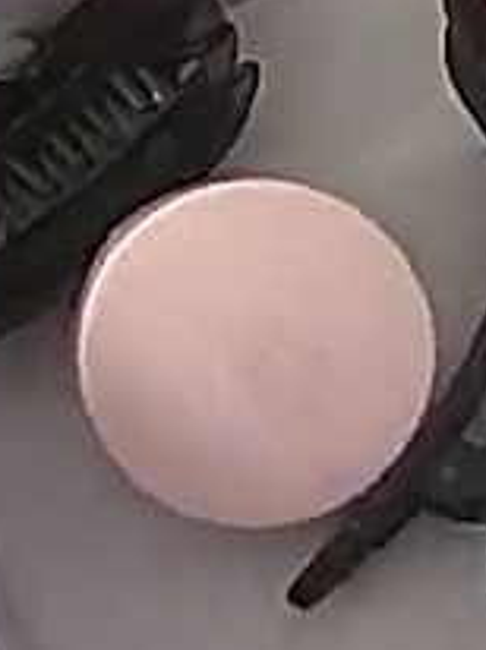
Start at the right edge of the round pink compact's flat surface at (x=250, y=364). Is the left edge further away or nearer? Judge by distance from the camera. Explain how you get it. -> Normal (right, down, forward): (0.17, 0.10, -0.98)
Result: Nearer
